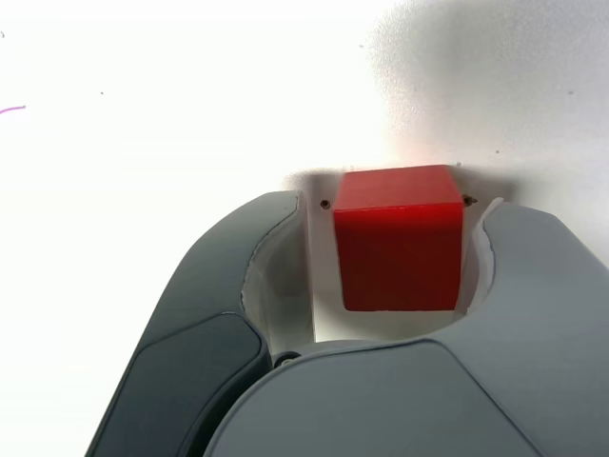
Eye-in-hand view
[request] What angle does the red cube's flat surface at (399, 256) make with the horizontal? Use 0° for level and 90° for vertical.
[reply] 1 deg.
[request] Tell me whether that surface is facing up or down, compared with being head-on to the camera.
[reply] Down.
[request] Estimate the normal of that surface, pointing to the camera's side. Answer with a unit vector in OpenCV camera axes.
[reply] [-0.17, 0.42, -0.89]
